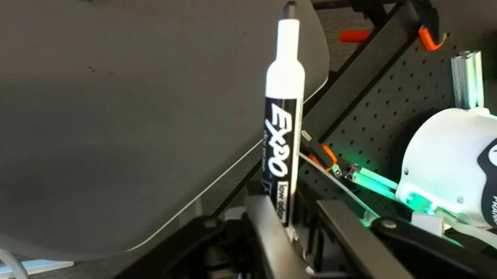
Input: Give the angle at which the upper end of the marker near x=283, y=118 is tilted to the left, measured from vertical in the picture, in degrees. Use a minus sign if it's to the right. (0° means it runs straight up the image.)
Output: -3
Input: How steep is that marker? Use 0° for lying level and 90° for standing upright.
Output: 7°
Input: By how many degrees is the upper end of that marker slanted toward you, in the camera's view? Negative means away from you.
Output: 7
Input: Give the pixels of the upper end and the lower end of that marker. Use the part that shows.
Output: x=289, y=1 and x=278, y=225
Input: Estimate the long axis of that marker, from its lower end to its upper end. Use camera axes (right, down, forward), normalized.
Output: [0.02, -0.99, -0.17]
